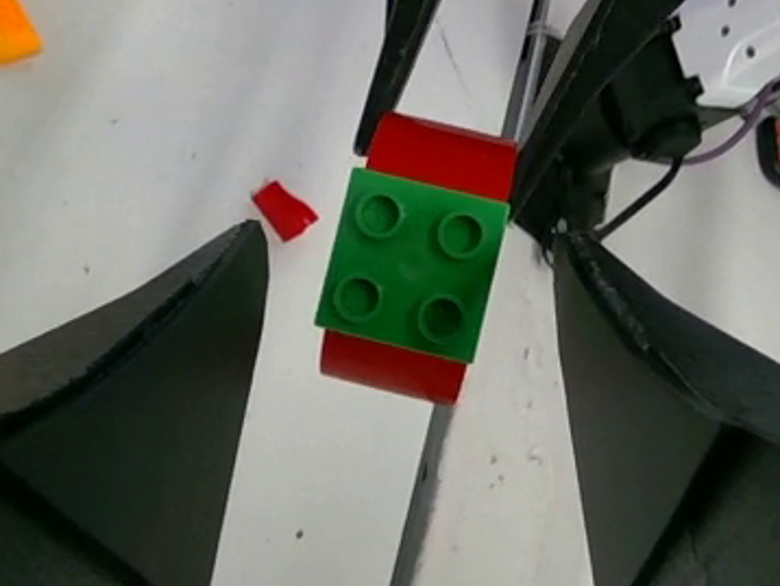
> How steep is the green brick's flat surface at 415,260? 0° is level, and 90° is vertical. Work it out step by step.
Normal (right, down, forward): (-0.08, 0.13, -0.99)
Up: (0.63, -0.25, -0.74)
Result: 49 degrees
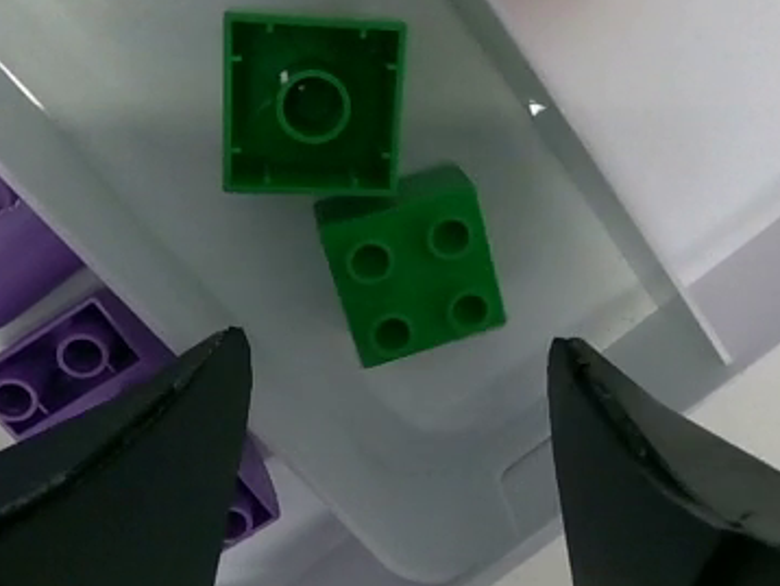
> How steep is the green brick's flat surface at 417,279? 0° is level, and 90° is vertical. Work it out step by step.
Normal (right, down, forward): (0.07, 0.36, -0.93)
Up: (0.15, 0.39, -0.91)
Result: 5 degrees
